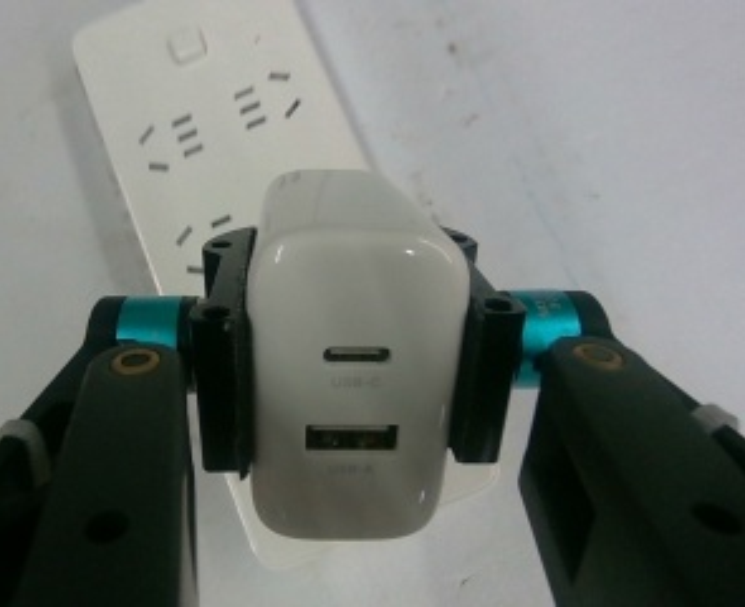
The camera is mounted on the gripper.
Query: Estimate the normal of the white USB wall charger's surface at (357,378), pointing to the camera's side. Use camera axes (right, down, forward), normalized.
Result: (0.11, 0.32, -0.94)
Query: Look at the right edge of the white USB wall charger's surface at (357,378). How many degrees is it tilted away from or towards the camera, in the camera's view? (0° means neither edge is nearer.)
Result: 5° away from the camera
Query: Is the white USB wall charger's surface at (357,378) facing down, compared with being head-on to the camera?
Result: yes
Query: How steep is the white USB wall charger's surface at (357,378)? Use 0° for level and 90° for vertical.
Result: 27°
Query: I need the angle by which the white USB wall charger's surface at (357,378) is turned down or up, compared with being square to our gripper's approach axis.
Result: 2° down
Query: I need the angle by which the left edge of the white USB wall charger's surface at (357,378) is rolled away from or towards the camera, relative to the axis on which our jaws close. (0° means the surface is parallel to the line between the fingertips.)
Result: 2° away from the camera
